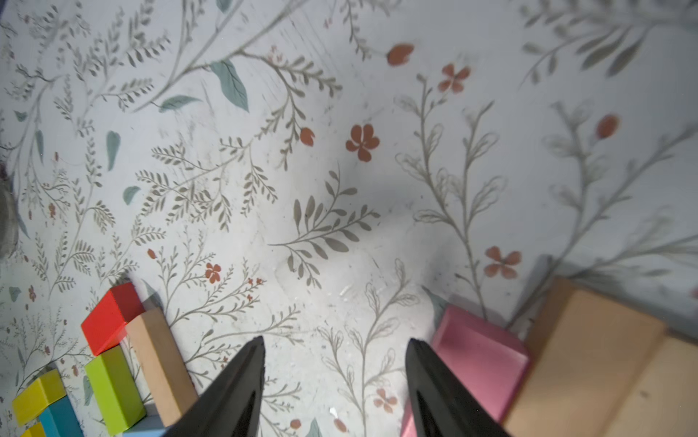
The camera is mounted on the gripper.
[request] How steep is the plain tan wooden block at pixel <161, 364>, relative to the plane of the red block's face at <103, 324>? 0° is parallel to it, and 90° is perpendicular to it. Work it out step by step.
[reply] Ends: upper <141, 313>; lower <182, 417>
Axis, lower to upper (right, down, forward): x=-0.49, y=-0.87, z=0.10
Other normal: x=-0.31, y=0.12, z=-0.94
Result: 2°
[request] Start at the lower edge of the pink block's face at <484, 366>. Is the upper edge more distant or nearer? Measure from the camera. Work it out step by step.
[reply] Normal (right, down, forward): x=-0.31, y=0.13, z=-0.94
Result: nearer
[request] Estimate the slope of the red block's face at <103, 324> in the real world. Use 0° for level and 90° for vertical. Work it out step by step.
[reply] Normal (right, down, forward): x=-0.31, y=0.12, z=-0.94
Up: x=-0.33, y=0.10, z=-0.94
Result: 2°
